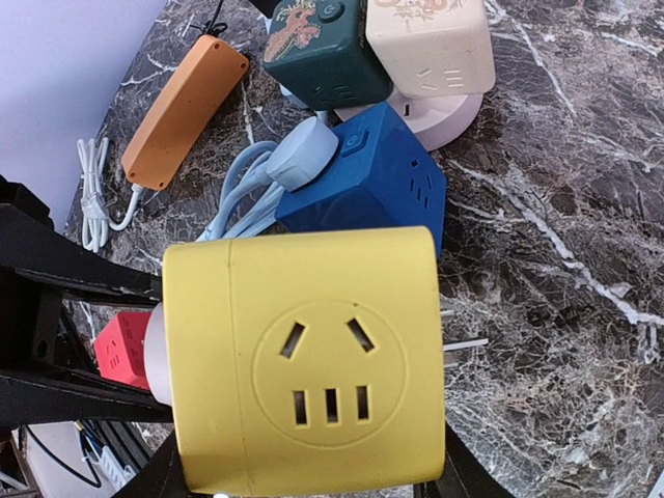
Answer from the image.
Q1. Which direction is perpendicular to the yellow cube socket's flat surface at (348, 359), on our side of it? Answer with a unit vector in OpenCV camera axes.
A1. (0.06, -0.16, -0.99)

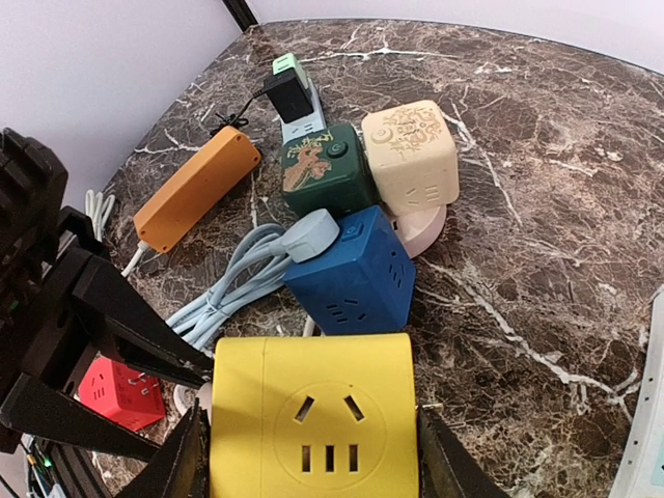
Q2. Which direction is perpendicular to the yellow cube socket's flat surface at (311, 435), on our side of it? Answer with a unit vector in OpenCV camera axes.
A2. (-0.06, -0.46, -0.89)

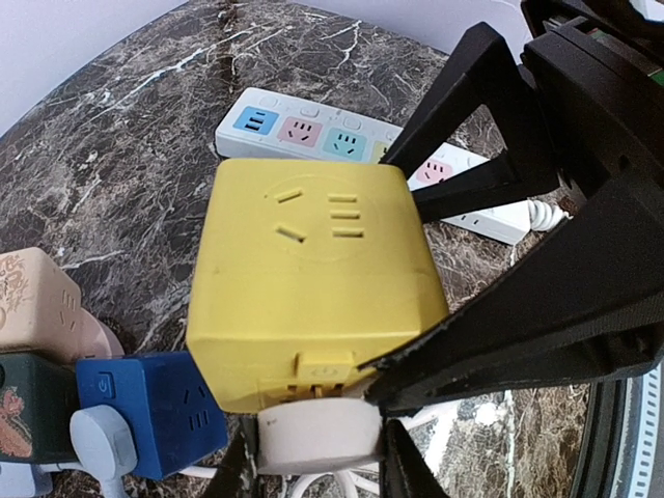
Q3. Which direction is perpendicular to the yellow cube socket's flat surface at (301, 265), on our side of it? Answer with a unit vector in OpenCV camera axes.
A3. (0.13, -0.64, -0.76)

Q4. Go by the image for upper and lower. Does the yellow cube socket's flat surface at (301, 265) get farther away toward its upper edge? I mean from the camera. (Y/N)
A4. Y

